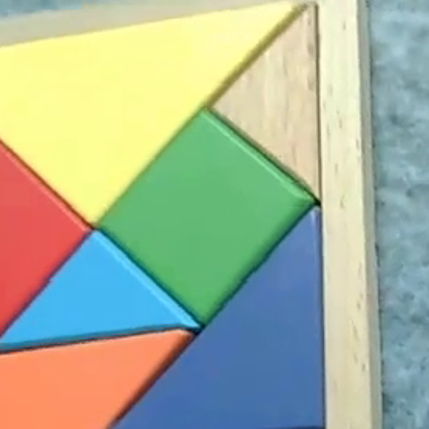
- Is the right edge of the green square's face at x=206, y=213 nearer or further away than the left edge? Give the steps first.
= Normal (right, down, forward): (-0.44, -0.41, -0.80)
Result: Nearer
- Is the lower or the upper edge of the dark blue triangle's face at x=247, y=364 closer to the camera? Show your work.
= Normal (right, down, forward): (-0.45, -0.38, -0.81)
Result: The lower edge
